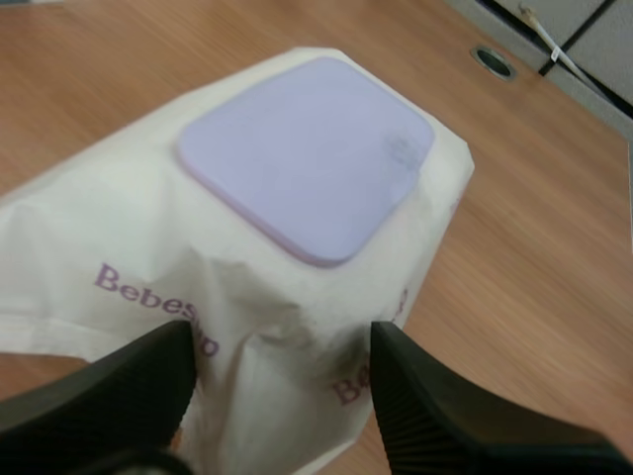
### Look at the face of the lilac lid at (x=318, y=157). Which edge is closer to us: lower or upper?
the lower edge

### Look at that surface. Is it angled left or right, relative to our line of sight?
right

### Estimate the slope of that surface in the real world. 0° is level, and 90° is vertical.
2°

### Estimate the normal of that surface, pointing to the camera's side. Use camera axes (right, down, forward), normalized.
[0.37, -0.53, -0.76]

